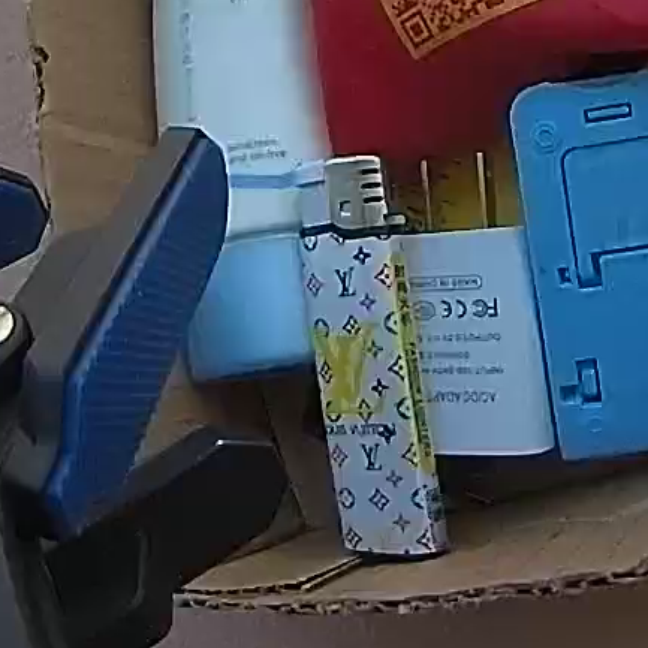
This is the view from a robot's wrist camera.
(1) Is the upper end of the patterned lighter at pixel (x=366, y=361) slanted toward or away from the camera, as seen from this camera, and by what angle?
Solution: toward the camera by 4 degrees
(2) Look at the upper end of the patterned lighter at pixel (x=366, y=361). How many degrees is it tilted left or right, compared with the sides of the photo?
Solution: left by 7 degrees
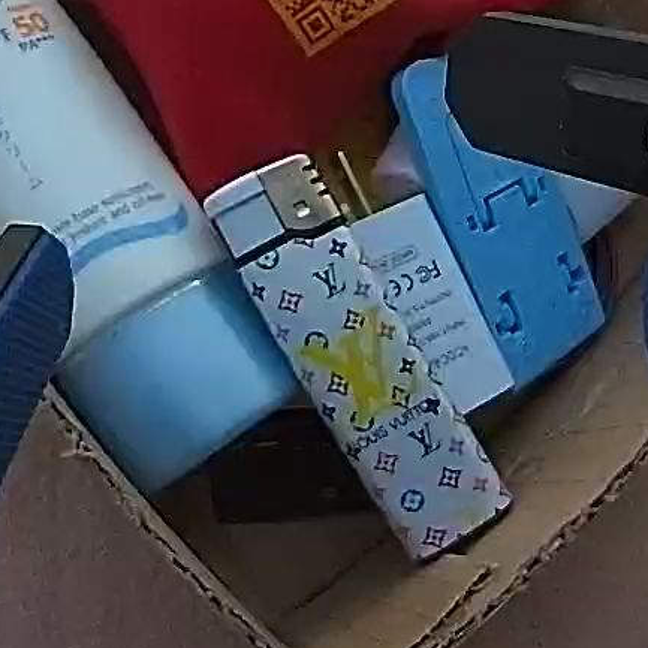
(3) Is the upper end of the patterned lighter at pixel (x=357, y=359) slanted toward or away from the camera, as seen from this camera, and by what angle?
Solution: toward the camera by 5 degrees
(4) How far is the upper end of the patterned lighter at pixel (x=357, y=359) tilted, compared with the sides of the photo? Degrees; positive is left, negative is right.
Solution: 29
